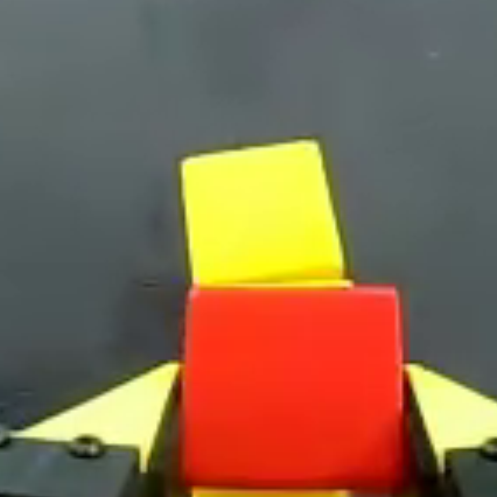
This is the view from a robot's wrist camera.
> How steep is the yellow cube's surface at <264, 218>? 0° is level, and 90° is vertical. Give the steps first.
Normal (right, down, forward): x=-0.05, y=-0.39, z=-0.92
Up: x=-0.05, y=-0.43, z=-0.90
Result: 3°
